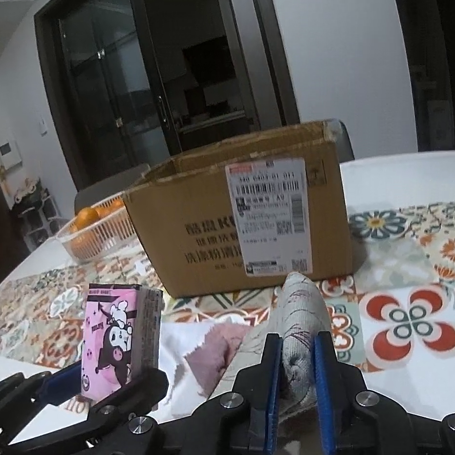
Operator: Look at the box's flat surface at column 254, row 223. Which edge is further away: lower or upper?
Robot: Lower
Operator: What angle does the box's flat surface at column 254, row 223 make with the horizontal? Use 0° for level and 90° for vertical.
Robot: 89 degrees
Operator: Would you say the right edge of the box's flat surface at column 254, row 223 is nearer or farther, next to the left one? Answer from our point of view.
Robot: Nearer
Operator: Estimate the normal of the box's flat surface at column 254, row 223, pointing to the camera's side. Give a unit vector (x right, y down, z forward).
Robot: x=-0.23, y=0.47, z=-0.85
